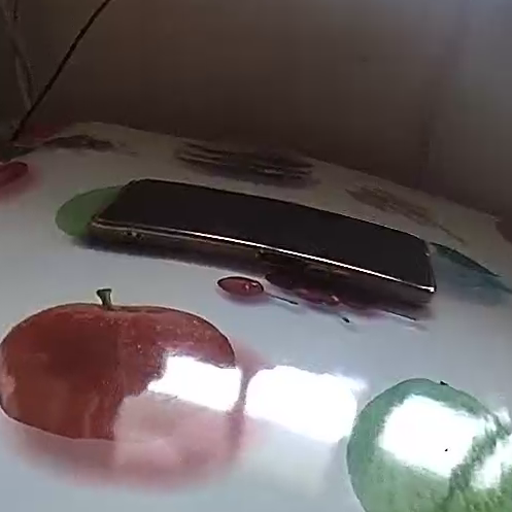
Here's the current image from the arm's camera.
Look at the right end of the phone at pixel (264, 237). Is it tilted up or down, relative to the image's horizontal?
down
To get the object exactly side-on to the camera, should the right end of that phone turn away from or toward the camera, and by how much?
turn it 6 degrees away from the camera
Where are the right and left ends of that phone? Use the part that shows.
(436, 288) and (86, 207)
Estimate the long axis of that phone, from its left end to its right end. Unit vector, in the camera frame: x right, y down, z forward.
[0.97, 0.24, -0.11]
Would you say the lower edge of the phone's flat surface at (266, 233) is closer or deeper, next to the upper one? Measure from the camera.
closer
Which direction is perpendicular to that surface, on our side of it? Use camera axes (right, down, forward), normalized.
[0.15, -0.89, -0.44]
